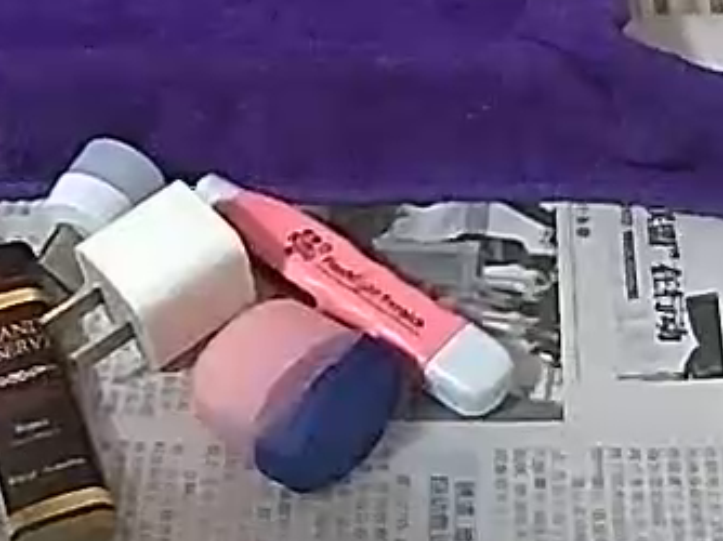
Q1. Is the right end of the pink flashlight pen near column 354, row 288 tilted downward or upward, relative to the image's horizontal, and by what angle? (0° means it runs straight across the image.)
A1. 34 deg downward

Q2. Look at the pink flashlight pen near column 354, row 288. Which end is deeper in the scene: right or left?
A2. the left end

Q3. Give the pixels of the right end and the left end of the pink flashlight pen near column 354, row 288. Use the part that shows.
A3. column 510, row 393 and column 198, row 181

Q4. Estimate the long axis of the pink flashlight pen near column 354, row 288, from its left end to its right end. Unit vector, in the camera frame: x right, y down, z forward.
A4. [0.76, 0.51, -0.42]

